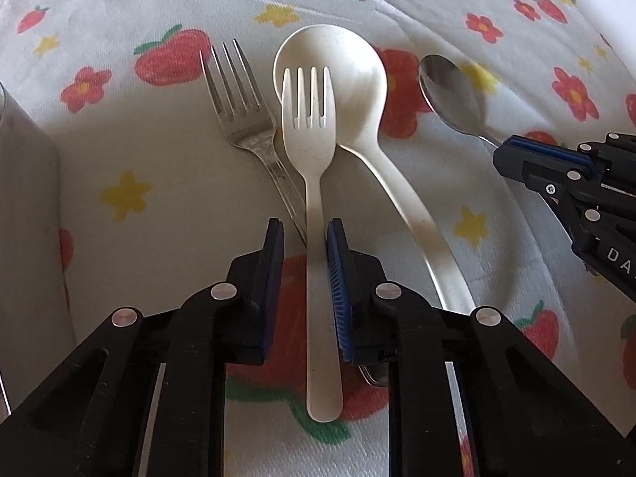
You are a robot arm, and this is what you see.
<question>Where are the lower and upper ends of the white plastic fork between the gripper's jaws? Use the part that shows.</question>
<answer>(326, 422) and (304, 67)</answer>
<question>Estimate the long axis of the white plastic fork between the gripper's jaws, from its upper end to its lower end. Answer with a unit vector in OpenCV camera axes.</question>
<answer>x=0.06, y=0.98, z=-0.21</answer>
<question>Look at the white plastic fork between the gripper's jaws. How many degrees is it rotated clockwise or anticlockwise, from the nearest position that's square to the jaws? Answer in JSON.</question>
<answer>{"direction": "anticlockwise", "degrees": 4}</answer>
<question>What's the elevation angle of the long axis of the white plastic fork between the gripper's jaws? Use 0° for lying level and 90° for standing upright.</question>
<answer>1 deg.</answer>
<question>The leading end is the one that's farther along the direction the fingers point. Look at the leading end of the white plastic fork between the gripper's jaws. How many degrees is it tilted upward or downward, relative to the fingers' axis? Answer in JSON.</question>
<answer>{"direction": "up", "degrees": 47}</answer>
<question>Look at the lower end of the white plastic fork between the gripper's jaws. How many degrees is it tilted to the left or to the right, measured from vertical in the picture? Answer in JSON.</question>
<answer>{"direction": "right", "degrees": 4}</answer>
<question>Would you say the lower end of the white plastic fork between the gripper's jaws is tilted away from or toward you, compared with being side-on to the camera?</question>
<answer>Toward.</answer>
